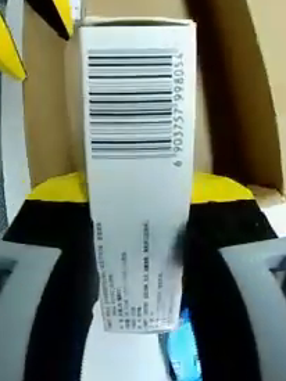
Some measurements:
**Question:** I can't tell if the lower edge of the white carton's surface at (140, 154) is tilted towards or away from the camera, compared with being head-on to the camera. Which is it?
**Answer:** Away from the camera

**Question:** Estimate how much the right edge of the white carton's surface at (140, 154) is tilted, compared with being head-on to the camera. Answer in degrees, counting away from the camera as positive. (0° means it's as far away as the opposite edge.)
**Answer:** 4

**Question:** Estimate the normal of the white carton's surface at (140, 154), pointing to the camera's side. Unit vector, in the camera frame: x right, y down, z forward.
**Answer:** (0.07, 0.44, -0.89)

